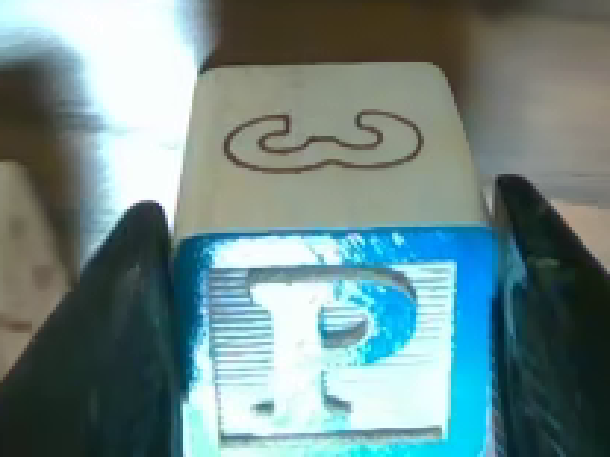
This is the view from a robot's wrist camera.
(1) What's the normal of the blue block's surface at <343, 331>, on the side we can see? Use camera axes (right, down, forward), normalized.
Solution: x=0.04, y=0.55, z=-0.84
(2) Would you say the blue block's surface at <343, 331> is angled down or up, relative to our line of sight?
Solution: down
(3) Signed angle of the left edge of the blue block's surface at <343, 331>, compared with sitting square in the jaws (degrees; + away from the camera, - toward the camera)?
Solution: -3
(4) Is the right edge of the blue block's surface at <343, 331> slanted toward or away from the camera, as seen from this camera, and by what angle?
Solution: away from the camera by 5°
